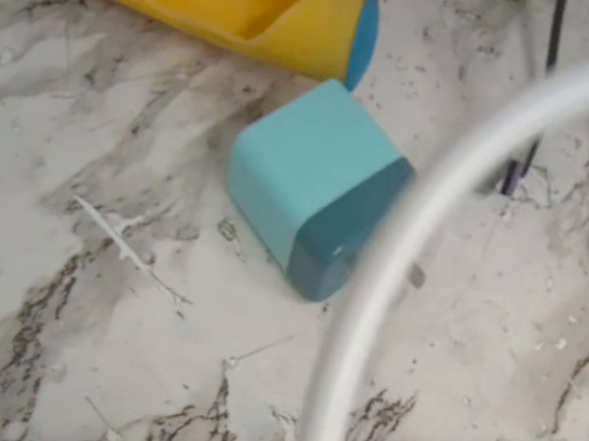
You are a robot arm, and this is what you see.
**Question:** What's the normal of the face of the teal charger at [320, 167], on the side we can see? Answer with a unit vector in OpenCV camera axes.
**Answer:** x=0.11, y=-0.55, z=-0.83

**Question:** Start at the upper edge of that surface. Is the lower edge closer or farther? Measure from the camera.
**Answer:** Closer

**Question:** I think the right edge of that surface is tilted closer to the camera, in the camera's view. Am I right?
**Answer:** No

